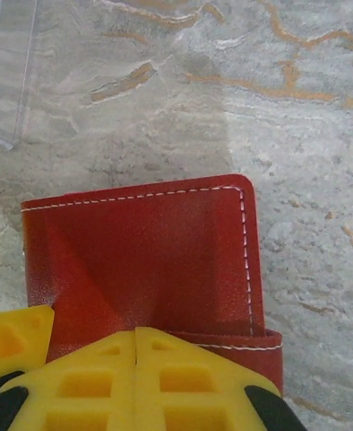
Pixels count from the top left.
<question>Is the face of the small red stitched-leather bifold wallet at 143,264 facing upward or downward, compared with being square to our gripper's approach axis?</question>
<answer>upward</answer>
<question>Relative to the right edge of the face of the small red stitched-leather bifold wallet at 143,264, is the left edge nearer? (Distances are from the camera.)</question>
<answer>no</answer>
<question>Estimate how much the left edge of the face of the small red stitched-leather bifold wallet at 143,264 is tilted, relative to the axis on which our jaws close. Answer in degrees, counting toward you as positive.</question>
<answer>-25</answer>
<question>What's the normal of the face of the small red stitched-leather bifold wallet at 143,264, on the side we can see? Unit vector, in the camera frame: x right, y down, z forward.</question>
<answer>[-0.31, 0.03, -0.95]</answer>
